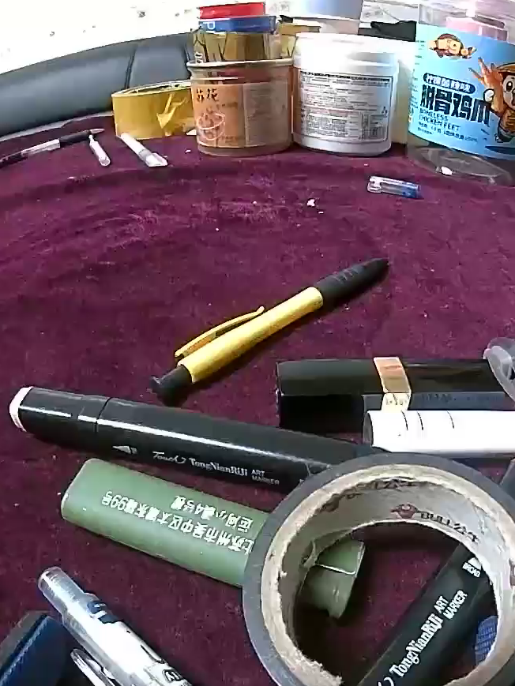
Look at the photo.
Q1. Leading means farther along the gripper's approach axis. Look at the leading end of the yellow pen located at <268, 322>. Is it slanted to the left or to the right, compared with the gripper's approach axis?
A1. right

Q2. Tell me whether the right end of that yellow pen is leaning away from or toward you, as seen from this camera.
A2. away

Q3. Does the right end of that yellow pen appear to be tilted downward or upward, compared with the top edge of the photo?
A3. up

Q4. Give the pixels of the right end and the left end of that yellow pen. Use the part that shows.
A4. <388, 263> and <152, 387>

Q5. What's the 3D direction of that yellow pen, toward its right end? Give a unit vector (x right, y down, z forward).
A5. (0.74, -0.42, 0.52)

